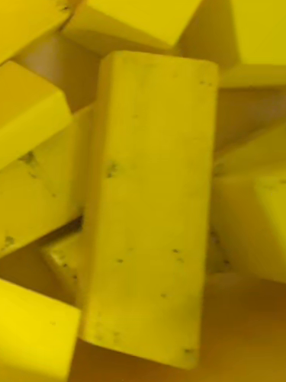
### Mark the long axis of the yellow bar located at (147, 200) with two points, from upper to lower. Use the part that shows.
(158, 51) and (136, 356)

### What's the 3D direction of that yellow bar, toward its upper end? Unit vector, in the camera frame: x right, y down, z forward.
[0.11, -0.99, 0.11]

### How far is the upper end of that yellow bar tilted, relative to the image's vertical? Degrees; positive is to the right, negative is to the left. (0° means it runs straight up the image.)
4

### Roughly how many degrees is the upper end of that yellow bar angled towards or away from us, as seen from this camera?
6° away

